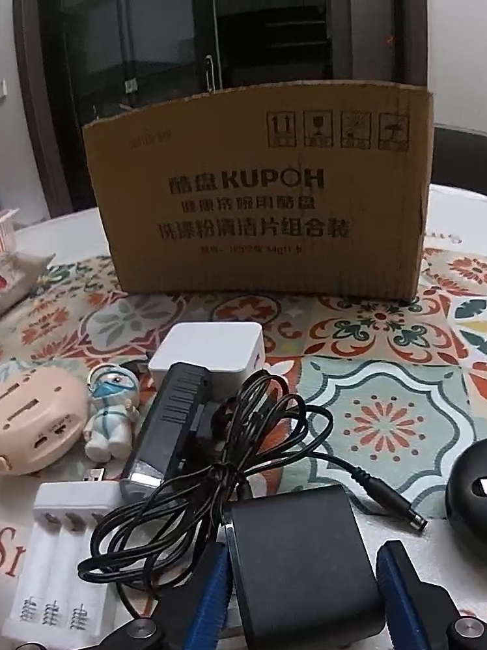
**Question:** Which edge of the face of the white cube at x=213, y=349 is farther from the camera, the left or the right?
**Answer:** Left

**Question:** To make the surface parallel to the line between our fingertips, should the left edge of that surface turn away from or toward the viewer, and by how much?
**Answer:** Turn it 2 degrees toward the viewer

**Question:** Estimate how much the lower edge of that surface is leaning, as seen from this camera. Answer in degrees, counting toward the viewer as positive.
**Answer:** 54

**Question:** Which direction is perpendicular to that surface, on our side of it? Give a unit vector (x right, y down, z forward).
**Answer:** (-0.13, -0.83, -0.53)

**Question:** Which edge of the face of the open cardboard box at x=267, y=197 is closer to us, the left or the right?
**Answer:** Right

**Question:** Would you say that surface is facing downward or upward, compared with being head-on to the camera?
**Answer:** Down

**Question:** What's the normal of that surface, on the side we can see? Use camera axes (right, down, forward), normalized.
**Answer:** (-0.31, 0.57, -0.76)

